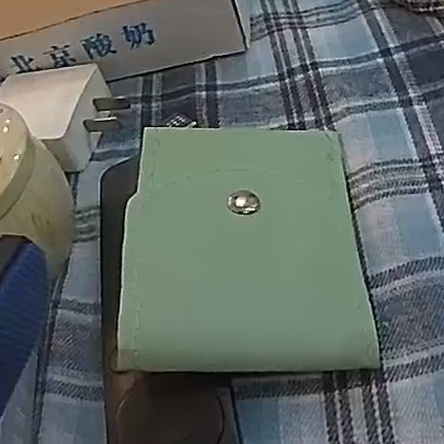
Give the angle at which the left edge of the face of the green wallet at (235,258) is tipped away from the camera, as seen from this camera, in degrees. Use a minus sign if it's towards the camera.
-4
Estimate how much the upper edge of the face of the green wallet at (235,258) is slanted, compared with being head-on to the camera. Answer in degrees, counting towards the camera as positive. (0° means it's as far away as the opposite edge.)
-39
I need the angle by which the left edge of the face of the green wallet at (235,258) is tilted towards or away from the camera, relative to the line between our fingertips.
5° towards
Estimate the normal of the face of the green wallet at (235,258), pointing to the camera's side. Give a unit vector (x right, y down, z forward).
[0.05, -0.67, -0.74]
